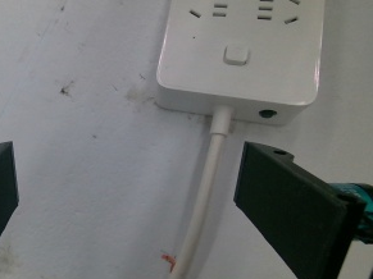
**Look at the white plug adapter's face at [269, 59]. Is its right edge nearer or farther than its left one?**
farther

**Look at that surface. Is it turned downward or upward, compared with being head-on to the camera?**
upward

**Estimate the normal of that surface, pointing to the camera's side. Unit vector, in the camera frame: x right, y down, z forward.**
x=0.11, y=-0.31, z=-0.94

